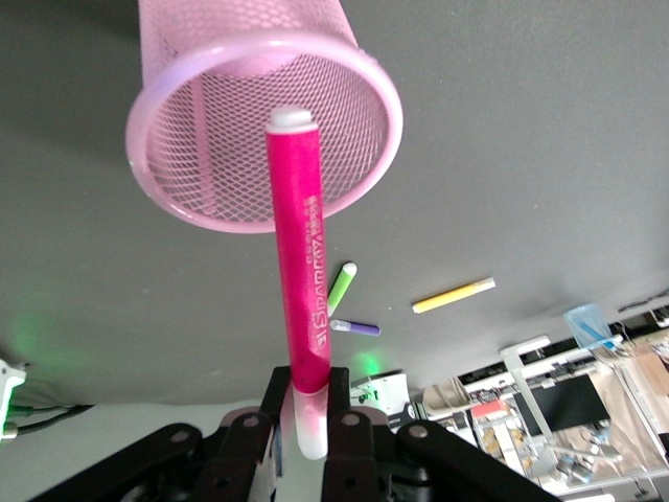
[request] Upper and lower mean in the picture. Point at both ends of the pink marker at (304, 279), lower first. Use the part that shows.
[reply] (316, 458) and (293, 106)
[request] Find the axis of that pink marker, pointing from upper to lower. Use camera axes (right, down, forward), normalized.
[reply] x=0.02, y=0.89, z=0.46
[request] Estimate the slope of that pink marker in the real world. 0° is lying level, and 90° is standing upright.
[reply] 33 deg.
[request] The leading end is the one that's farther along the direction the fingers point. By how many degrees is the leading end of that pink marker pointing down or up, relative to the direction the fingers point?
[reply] Down by 67 deg.
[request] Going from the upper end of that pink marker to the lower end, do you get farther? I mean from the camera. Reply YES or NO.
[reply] YES
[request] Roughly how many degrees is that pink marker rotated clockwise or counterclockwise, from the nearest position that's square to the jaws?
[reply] 0 deg.
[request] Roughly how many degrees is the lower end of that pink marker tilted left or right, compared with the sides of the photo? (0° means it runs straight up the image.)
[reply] Right by 4 deg.
